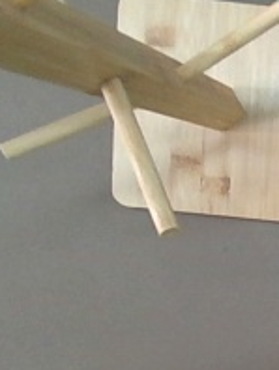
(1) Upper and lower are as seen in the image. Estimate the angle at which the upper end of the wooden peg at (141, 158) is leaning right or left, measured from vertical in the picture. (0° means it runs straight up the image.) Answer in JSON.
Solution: {"direction": "left", "degrees": 22}
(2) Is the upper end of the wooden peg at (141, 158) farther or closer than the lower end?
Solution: Farther.
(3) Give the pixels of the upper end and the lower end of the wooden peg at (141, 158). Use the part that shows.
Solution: (110, 80) and (170, 232)
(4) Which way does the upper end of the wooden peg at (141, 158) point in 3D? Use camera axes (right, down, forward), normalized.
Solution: [-0.29, -0.85, 0.45]
